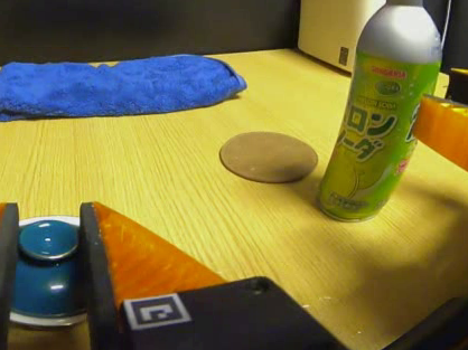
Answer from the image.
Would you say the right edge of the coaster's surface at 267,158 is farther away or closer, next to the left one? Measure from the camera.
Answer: Farther away
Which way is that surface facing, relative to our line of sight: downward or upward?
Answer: Upward
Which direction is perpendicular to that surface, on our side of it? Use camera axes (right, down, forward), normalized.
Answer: [0.15, -0.80, -0.58]
